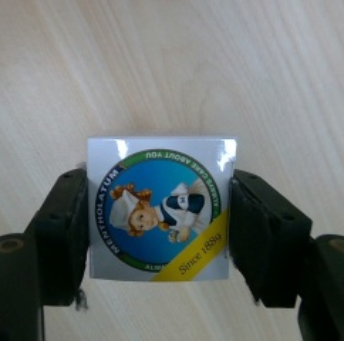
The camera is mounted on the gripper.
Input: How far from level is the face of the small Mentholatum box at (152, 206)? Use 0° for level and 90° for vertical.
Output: 6°
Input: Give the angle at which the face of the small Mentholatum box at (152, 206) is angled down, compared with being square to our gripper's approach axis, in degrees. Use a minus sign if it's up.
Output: -12
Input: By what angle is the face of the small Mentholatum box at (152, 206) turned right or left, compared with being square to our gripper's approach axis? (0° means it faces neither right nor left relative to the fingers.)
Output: Left by 3°
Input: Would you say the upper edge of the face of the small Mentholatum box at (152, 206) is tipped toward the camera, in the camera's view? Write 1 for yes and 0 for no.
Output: 1
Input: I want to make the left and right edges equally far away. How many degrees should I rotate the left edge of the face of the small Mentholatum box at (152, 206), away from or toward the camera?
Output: Turn it away from the camera by 2°
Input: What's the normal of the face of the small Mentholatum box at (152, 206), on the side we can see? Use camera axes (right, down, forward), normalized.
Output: (0.10, 0.10, -0.99)
